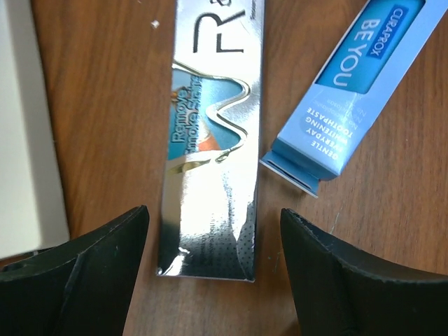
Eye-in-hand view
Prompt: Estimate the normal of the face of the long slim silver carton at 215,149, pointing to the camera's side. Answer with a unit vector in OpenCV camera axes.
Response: [-0.09, -0.15, -0.99]

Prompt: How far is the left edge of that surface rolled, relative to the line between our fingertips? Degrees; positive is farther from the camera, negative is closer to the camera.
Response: 5

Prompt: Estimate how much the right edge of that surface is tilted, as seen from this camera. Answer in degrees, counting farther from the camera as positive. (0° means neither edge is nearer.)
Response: -7

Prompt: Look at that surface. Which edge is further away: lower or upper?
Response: Upper.

